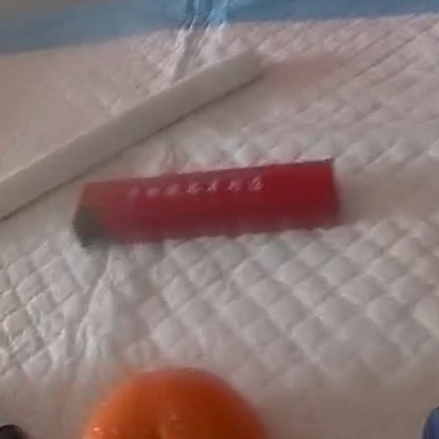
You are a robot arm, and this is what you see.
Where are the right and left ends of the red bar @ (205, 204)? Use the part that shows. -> (338, 189) and (73, 220)
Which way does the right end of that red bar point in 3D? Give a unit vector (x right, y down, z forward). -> (0.98, -0.11, -0.18)
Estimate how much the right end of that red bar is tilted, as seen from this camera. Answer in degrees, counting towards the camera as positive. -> 12
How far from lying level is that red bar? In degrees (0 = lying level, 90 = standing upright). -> 0 degrees.
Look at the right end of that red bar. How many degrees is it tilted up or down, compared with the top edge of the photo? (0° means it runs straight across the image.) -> 7 degrees up.
